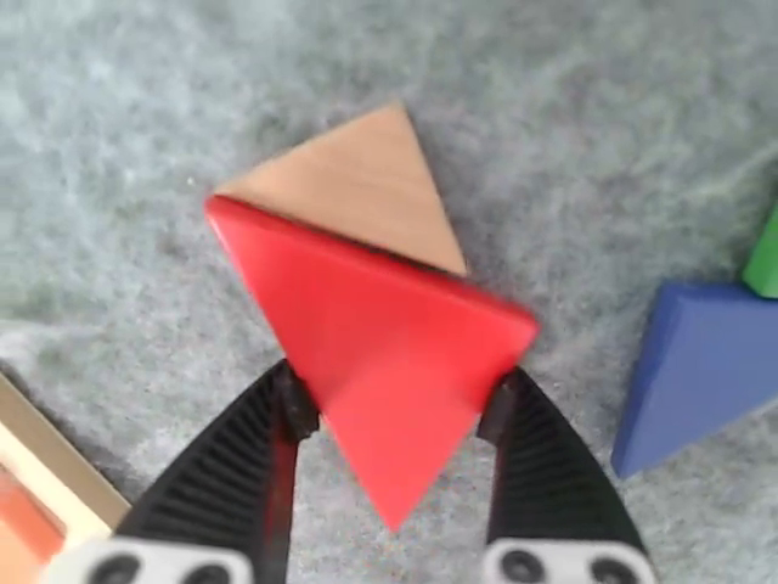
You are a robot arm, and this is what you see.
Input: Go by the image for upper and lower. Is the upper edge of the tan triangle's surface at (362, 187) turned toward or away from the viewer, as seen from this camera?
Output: Toward the viewer.
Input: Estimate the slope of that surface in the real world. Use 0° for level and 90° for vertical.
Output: 2°.
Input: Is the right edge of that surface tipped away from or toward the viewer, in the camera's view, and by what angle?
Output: Toward the viewer by 7°.
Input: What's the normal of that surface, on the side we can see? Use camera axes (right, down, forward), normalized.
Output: [-0.07, 0.47, -0.88]
